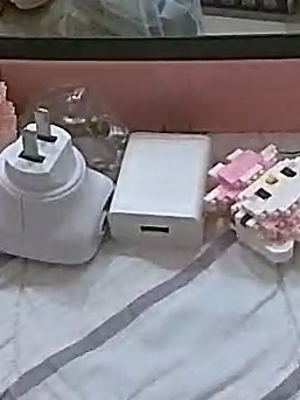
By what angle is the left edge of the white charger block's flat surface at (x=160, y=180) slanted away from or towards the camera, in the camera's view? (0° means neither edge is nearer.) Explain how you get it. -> Normal (right, down, forward): x=-0.10, y=-0.60, z=-0.79
Result: 7° away.
